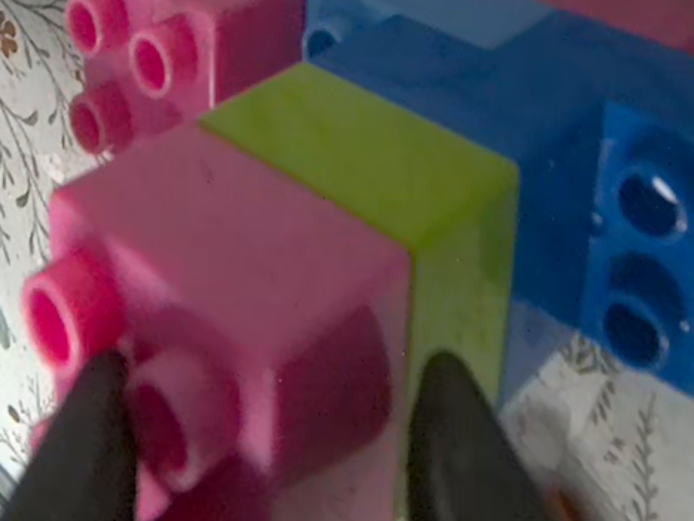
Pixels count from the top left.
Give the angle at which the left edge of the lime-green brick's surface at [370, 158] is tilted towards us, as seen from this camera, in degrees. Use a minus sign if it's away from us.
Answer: 7
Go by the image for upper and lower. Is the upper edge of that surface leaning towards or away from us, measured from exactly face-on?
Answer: Away
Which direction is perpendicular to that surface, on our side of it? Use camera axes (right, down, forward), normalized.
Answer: (0.06, -0.79, -0.60)
